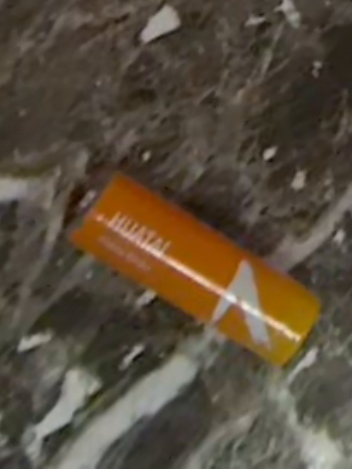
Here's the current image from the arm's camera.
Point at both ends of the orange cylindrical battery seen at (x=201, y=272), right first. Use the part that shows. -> (x=307, y=338) and (x=92, y=203)
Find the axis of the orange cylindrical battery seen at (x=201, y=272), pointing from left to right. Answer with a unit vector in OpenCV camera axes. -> (0.81, 0.55, 0.22)
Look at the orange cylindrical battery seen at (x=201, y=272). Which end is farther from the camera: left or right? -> the right end
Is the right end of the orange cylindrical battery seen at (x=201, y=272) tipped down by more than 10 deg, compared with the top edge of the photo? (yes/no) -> yes
